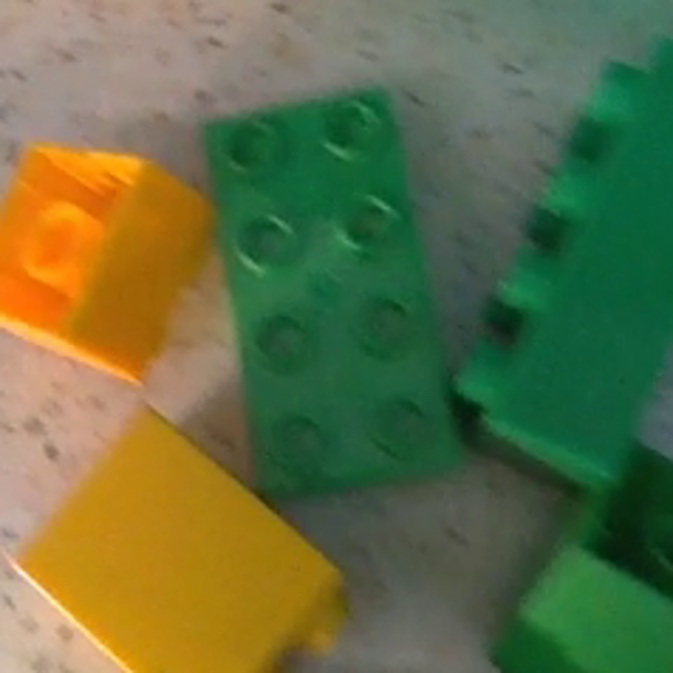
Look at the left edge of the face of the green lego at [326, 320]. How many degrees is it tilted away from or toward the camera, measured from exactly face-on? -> 0°
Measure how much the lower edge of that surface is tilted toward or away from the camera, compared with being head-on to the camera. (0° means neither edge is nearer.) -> 10° toward
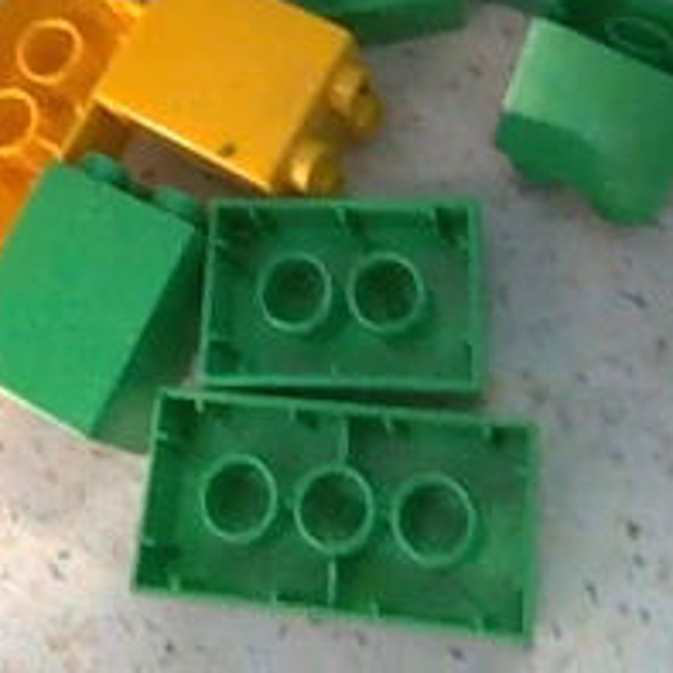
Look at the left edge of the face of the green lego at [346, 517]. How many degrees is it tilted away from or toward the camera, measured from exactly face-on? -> 7° away
